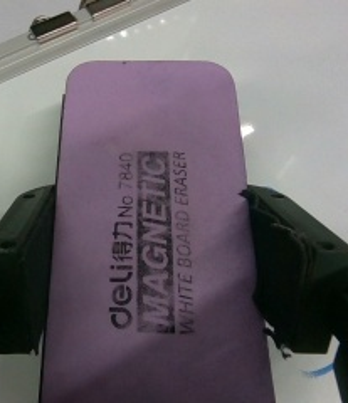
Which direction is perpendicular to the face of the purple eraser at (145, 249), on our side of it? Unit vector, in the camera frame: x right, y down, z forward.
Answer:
(0.13, -0.36, -0.92)
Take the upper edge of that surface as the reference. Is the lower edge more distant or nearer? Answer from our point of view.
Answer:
nearer
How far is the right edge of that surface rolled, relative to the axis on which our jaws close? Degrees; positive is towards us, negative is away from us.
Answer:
1
